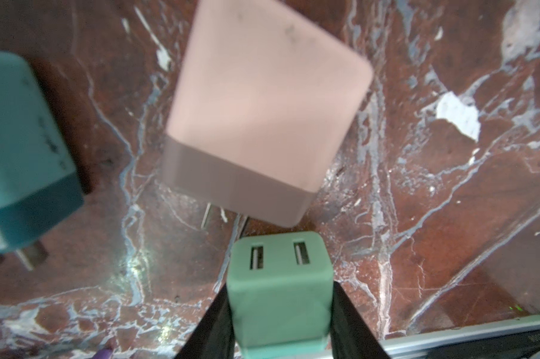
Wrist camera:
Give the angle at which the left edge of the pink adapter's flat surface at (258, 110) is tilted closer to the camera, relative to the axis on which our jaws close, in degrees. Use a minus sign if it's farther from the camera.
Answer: 7
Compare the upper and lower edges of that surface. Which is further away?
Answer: Lower
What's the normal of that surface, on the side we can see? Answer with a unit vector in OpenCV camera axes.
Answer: x=0.06, y=0.43, z=-0.90
